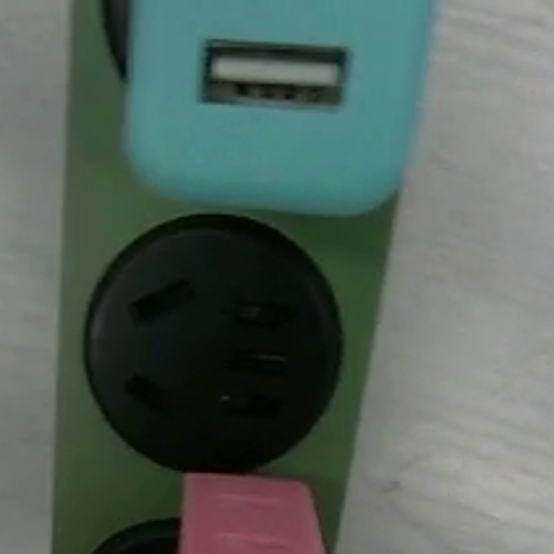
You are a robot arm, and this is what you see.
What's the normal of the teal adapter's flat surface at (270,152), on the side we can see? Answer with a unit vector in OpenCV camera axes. [0.04, 0.20, -0.98]
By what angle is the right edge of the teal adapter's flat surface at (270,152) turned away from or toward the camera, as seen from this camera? Away from the camera by 2°.
